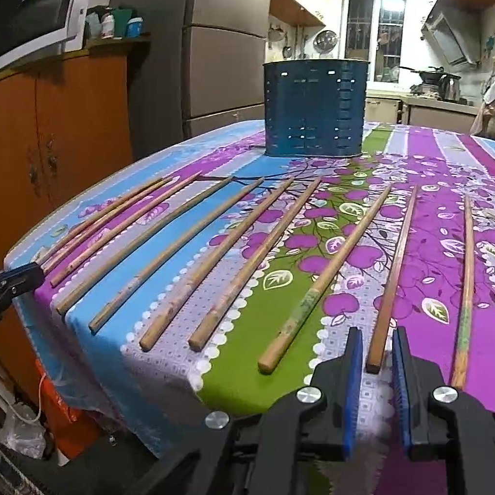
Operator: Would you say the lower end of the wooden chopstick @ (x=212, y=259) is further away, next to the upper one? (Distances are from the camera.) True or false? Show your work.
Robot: Ends: lower (x=142, y=349); upper (x=293, y=178)
Axis, upper to lower (right, down, forward): x=-0.46, y=0.53, z=-0.71
Result: False.
